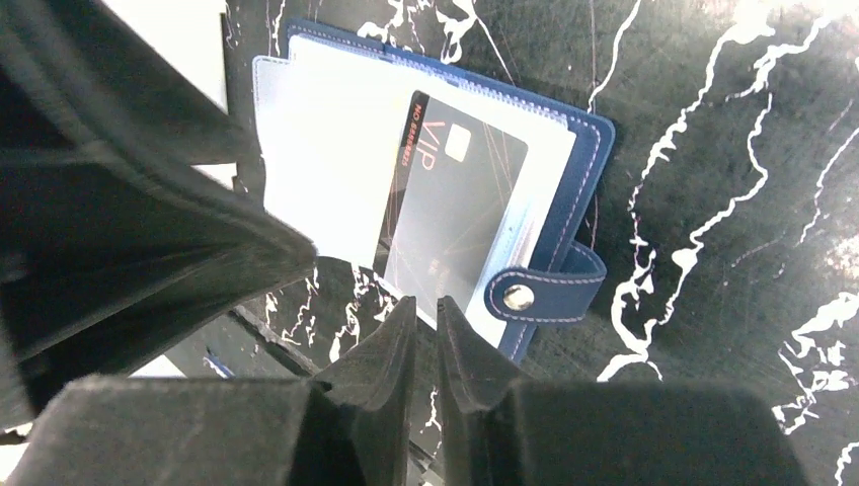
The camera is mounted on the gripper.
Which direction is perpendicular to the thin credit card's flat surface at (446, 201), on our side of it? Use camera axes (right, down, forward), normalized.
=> (-0.63, 0.24, -0.74)
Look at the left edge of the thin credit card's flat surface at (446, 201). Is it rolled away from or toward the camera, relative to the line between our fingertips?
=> away
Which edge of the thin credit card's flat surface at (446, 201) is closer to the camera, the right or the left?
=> right
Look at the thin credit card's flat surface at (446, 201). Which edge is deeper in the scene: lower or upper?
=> lower
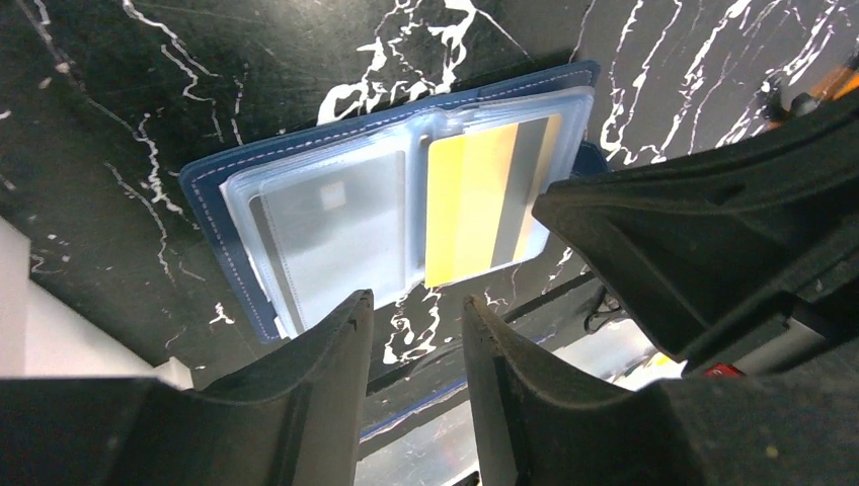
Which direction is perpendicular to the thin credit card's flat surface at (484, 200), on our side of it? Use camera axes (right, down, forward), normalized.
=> (0.42, 0.68, -0.60)
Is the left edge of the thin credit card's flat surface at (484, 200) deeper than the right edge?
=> nope
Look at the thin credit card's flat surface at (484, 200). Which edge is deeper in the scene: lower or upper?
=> lower
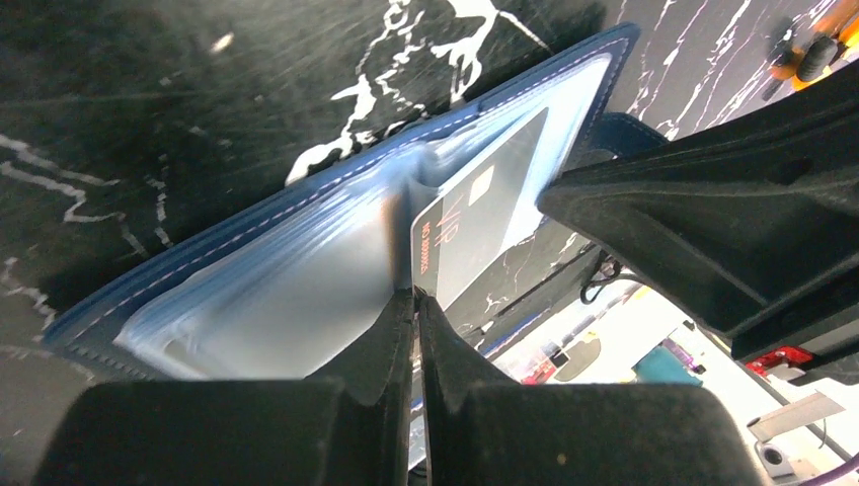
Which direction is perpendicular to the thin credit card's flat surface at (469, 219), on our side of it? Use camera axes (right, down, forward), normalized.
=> (0.69, 0.61, -0.39)
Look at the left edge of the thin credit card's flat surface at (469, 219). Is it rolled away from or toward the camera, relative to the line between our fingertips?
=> toward
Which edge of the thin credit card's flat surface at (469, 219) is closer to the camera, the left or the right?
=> left
